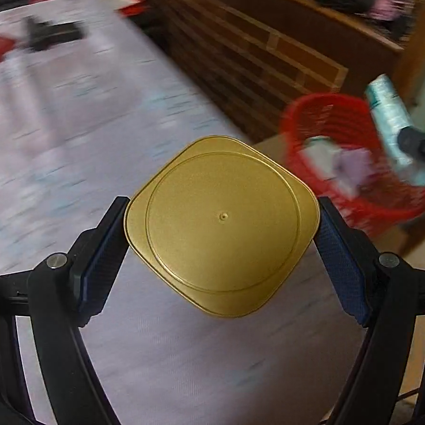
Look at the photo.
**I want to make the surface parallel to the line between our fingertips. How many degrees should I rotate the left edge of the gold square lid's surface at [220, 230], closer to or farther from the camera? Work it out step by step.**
Normal (right, down, forward): (0.01, -0.40, -0.92)
Line between the fingertips: (1.00, 0.01, -0.02)
Result: turn it farther from the camera by 1°

